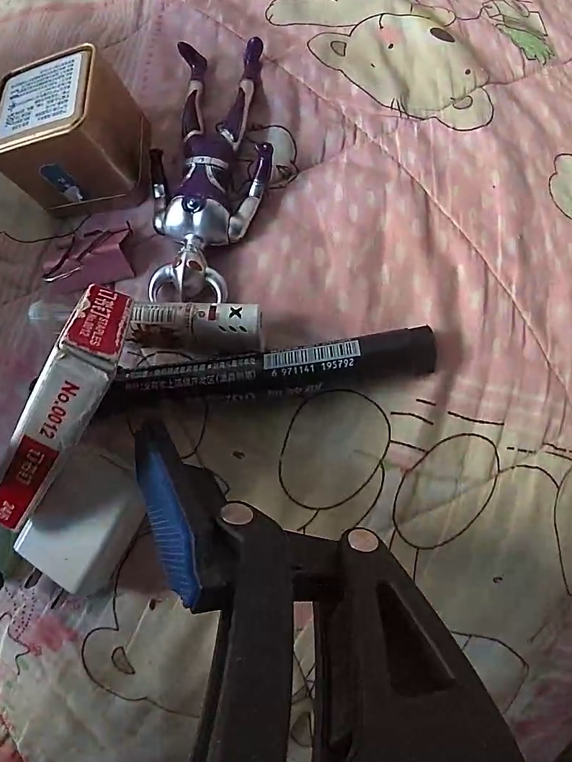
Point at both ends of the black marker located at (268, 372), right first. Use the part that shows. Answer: (436, 345) and (96, 391)
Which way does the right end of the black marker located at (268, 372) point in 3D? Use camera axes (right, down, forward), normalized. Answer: x=0.99, y=-0.11, z=-0.03
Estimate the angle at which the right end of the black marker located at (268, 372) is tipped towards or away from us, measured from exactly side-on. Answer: 5° towards us
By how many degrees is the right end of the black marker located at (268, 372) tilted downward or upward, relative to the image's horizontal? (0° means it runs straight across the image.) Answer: 8° upward
